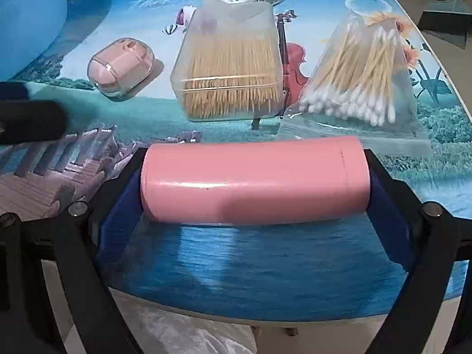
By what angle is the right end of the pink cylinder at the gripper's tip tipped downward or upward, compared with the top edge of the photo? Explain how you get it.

Ends: right x=368, y=172; left x=140, y=185
Result: Upward by 3 degrees.

